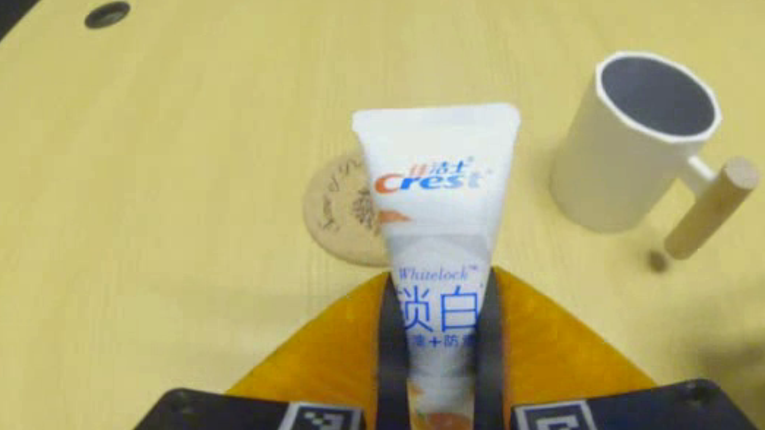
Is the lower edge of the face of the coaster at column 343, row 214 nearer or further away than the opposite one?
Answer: Nearer.
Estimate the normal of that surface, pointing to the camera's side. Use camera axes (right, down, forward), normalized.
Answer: x=-0.02, y=-0.49, z=-0.87
